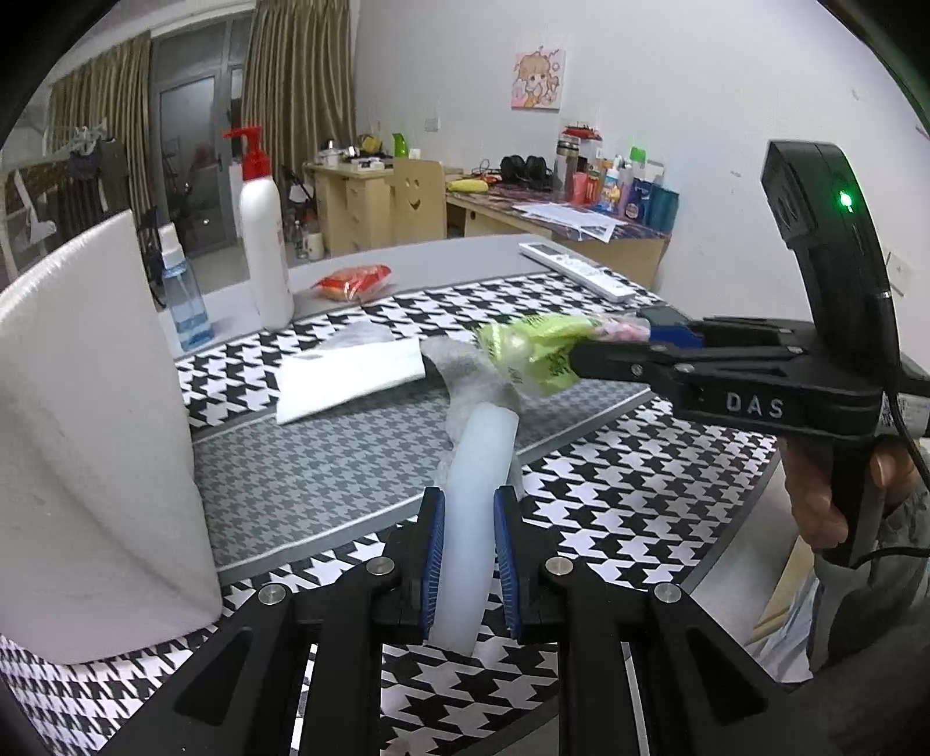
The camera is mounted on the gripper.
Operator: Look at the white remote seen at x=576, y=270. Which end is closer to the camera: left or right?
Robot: the right end
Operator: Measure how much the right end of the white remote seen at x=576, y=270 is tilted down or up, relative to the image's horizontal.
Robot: 28° down
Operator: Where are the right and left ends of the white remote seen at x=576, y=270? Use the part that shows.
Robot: x=631, y=300 and x=520, y=242
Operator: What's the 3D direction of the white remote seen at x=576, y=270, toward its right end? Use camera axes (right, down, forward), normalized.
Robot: [0.55, 0.55, -0.63]
